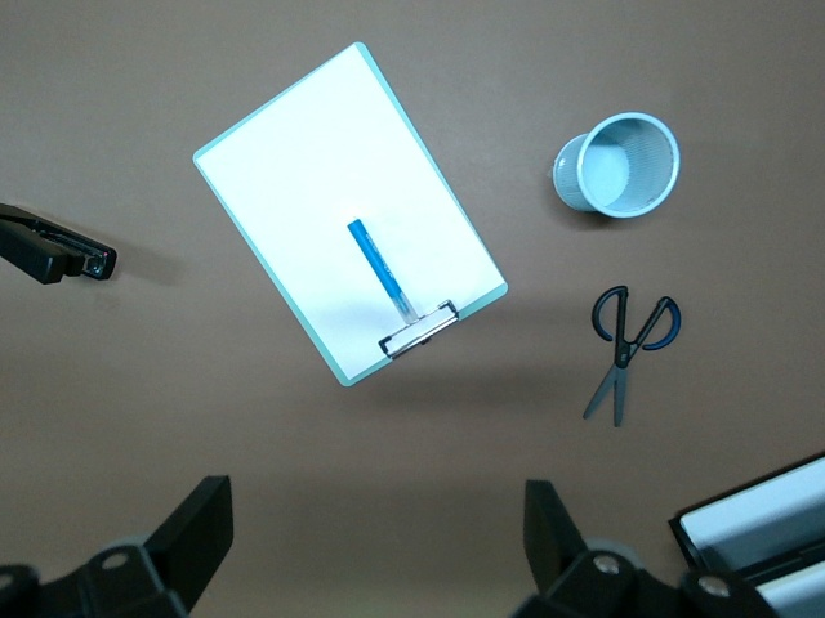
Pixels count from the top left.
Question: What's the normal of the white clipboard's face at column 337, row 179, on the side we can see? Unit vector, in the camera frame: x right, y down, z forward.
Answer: (-0.05, 0.16, -0.99)

